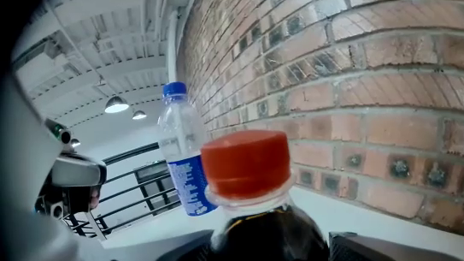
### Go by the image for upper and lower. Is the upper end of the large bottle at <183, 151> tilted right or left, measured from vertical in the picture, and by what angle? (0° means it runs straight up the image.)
Left by 9°

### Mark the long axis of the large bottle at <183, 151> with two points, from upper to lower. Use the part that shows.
<177, 82> and <199, 215>

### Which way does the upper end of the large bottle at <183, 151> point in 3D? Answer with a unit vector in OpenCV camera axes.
(-0.13, -0.98, 0.15)

